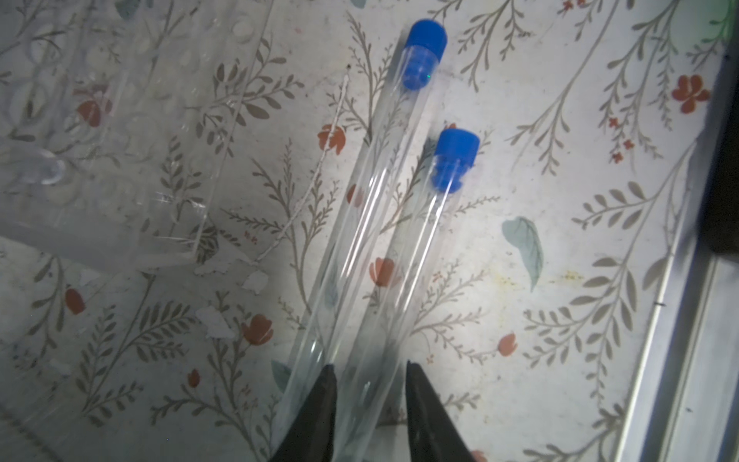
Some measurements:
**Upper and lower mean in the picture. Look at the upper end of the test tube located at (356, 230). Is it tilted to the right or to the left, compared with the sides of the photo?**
to the right

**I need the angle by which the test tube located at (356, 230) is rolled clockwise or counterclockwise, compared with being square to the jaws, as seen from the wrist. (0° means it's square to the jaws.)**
clockwise by 22 deg

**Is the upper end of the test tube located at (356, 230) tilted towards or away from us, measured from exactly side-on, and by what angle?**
away from us by 1 deg

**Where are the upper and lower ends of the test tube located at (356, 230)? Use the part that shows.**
(427, 18) and (282, 447)

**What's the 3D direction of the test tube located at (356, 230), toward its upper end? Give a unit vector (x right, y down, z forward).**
x=0.34, y=-0.94, z=0.03

